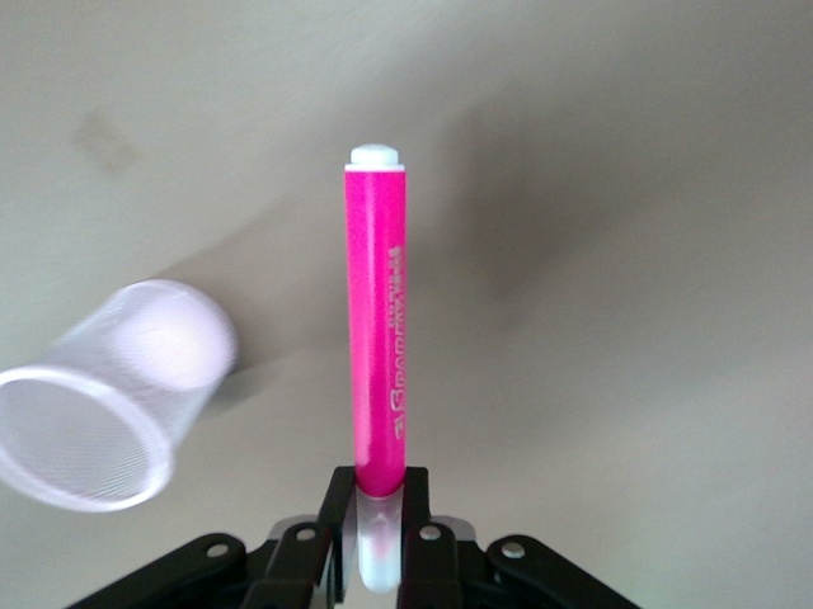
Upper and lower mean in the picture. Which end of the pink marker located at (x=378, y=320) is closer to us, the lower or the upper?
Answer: upper
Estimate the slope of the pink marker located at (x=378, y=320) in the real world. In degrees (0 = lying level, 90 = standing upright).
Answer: 10°
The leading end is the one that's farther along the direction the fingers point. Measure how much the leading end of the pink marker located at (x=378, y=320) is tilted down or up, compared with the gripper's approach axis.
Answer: down by 75°
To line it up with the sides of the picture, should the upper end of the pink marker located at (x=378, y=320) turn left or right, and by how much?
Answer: turn it right by 1°
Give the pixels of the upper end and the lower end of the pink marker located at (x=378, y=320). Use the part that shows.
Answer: (x=374, y=146) and (x=382, y=496)
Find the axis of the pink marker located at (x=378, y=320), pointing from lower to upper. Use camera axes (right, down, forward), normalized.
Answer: x=0.00, y=-0.94, z=-0.33
